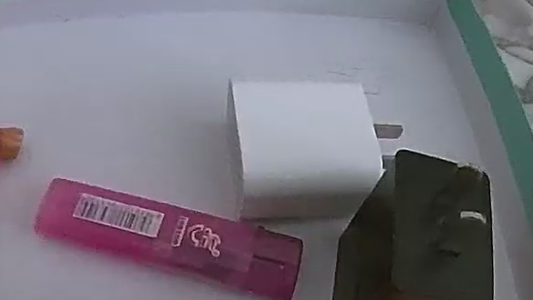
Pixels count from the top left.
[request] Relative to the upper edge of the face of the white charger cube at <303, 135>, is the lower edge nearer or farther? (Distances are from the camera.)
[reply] Nearer
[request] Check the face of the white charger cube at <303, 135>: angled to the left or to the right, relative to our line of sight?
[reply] Right
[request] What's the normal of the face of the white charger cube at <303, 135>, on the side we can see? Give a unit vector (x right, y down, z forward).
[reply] x=0.13, y=-0.53, z=-0.84
